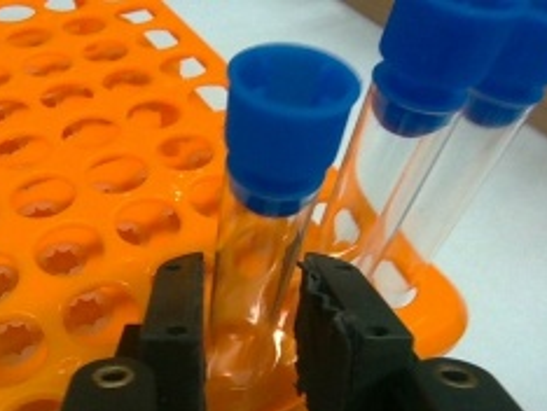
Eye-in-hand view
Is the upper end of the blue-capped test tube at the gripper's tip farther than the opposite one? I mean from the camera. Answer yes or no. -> No
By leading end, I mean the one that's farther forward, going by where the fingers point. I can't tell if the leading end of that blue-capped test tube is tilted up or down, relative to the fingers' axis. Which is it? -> Down
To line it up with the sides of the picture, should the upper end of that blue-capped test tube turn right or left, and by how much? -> Turn it 12° left
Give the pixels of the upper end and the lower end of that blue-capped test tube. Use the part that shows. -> (304, 46) and (229, 386)
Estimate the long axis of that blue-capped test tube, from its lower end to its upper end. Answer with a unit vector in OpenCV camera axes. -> [0.15, -0.68, -0.72]
